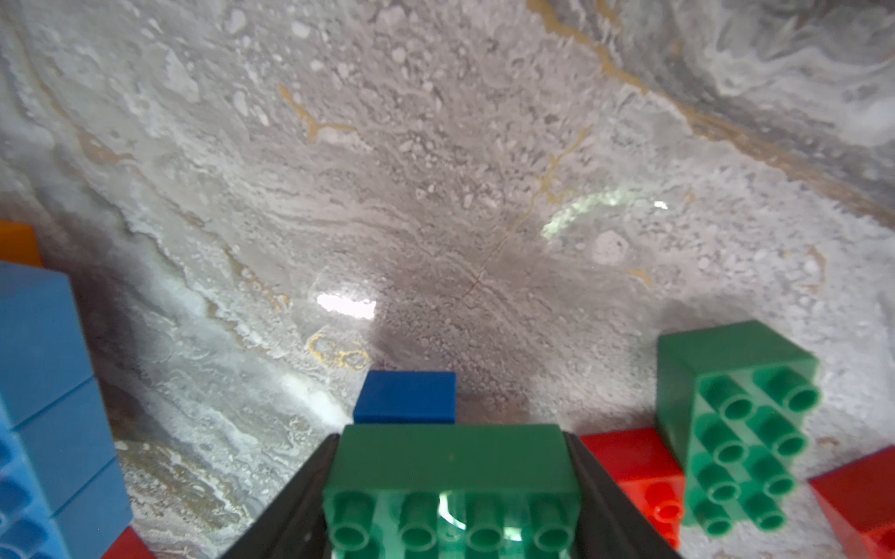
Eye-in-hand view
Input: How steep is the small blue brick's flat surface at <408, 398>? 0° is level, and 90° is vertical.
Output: 85 degrees
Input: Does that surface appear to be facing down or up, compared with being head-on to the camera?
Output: up
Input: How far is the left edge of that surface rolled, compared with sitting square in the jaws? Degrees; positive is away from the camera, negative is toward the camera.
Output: 0
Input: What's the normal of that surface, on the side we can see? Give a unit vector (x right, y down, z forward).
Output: [0.00, -0.87, -0.49]
